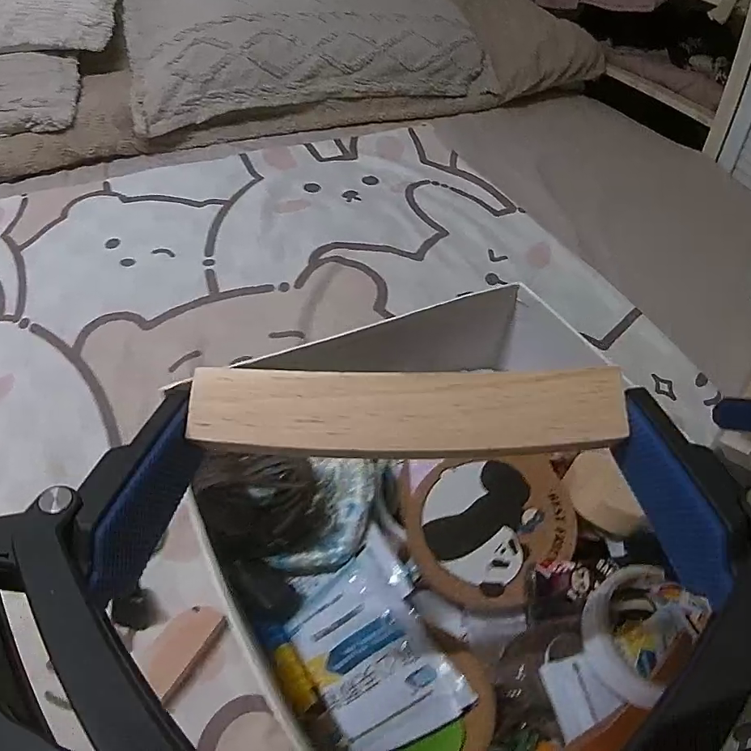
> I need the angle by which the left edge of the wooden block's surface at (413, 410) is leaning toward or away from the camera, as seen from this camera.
Away by 1°
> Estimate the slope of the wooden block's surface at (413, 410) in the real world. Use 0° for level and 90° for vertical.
21°
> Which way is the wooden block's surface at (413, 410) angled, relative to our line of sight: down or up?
Up
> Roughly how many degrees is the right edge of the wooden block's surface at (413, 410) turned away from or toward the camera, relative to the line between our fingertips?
Toward by 3°
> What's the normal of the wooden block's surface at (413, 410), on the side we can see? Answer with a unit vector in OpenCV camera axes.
(-0.09, -0.34, -0.94)
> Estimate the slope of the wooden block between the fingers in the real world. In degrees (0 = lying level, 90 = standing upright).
9°
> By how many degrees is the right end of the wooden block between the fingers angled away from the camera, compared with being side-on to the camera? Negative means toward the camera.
-2
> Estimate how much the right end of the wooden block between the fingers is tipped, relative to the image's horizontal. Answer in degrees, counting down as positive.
-1
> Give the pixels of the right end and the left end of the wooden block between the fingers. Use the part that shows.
(626, 401) and (187, 409)
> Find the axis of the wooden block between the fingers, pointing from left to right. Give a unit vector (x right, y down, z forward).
(1.00, -0.01, -0.09)
